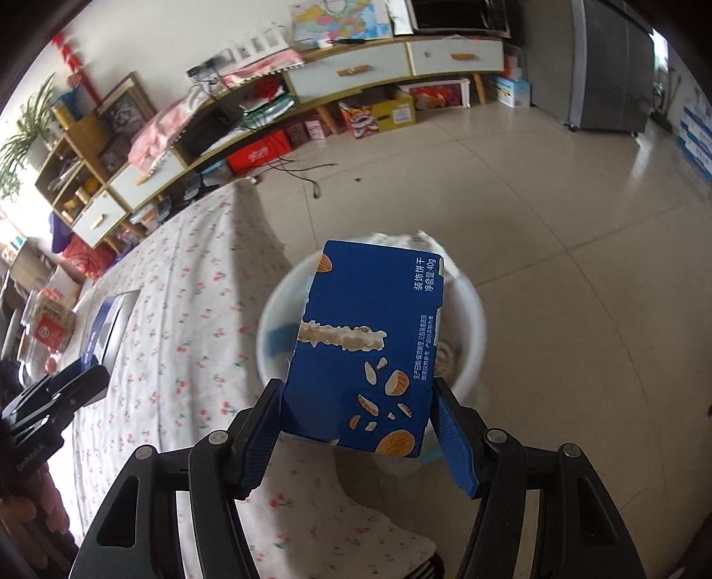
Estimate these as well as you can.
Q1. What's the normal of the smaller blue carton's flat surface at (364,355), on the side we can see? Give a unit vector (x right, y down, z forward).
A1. (-0.10, -0.39, -0.92)

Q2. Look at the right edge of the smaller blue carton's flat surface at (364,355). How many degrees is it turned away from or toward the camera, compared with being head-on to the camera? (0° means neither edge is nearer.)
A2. 4 degrees toward the camera.

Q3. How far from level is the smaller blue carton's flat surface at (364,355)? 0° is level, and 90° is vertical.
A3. 13 degrees.

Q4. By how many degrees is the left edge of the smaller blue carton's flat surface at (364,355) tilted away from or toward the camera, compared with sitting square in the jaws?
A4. 6 degrees away from the camera.

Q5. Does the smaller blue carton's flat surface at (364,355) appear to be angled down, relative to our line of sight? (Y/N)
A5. N

